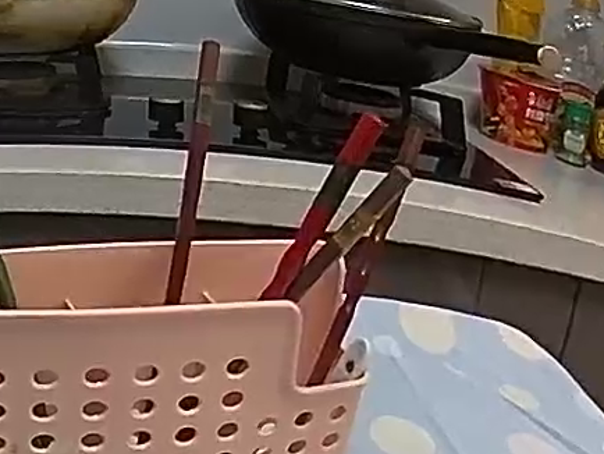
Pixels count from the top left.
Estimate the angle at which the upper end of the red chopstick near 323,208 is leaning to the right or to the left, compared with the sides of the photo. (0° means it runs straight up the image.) 30 degrees to the right
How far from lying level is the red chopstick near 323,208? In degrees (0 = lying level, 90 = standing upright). 67 degrees
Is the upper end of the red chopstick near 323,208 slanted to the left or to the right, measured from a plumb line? to the right
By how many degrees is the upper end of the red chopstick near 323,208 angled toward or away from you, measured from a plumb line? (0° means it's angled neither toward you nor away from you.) 8 degrees away from me
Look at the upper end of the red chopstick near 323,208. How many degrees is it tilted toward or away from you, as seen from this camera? 7 degrees toward me
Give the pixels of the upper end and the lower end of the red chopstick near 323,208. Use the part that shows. 375,114 and 268,303
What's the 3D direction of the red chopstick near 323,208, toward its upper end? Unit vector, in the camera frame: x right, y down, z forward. [0.52, -0.84, -0.16]
